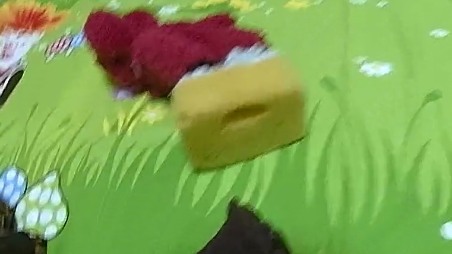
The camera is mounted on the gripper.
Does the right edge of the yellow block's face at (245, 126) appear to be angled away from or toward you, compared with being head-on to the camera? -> Away from me.
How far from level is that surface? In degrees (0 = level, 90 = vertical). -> 89 deg.
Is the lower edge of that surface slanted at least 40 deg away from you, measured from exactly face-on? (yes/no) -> Yes.
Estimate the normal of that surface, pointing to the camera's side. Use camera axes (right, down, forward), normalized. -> x=0.23, y=0.72, z=-0.65
